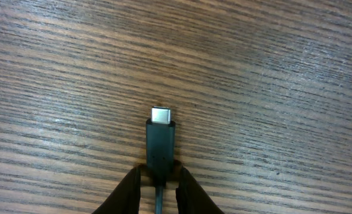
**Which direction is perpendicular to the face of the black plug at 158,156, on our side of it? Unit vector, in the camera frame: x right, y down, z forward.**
[0.01, 0.41, -0.91]

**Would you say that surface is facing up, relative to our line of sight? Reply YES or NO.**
NO

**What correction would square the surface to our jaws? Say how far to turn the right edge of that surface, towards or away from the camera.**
Turn it away from the camera by 3 deg.

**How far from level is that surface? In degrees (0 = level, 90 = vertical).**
5 deg.

